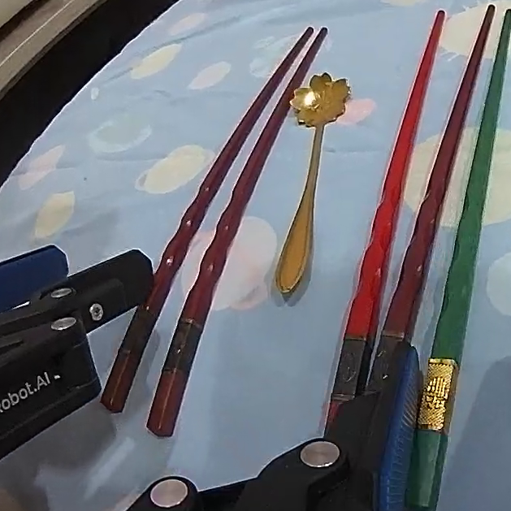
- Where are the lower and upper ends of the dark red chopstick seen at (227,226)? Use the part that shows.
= (158,435) and (325,28)
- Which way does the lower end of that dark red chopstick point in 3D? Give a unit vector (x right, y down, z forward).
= [-0.28, 0.79, -0.54]
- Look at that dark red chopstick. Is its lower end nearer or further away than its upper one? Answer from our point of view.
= Nearer.
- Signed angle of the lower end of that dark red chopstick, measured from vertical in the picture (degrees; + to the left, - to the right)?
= 22
